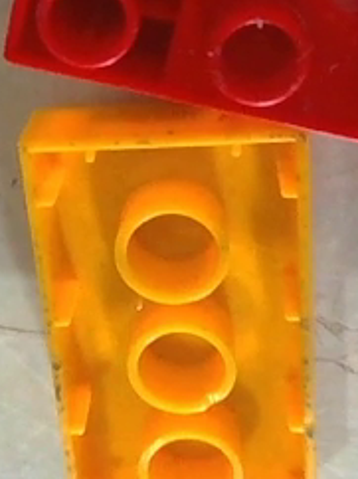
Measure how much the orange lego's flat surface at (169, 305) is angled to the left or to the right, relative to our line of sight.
3 degrees left
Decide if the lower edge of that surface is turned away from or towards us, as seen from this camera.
away
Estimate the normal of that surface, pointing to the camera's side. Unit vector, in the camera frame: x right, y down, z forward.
x=-0.03, y=0.52, z=-0.85
